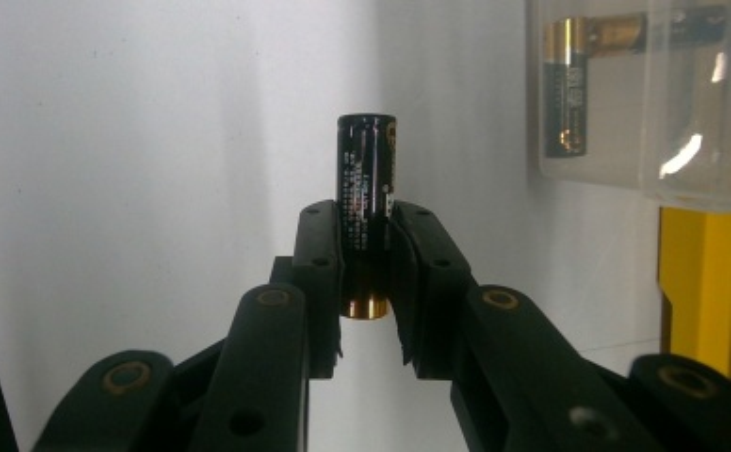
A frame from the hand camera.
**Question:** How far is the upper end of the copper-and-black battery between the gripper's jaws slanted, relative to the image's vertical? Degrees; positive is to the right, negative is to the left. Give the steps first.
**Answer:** Ends: upper (x=365, y=115); lower (x=365, y=317)
Result: 0

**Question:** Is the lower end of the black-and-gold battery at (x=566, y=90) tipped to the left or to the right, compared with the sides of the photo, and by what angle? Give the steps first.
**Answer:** Ends: lower (x=563, y=157); upper (x=569, y=18)
Result: 2 deg left

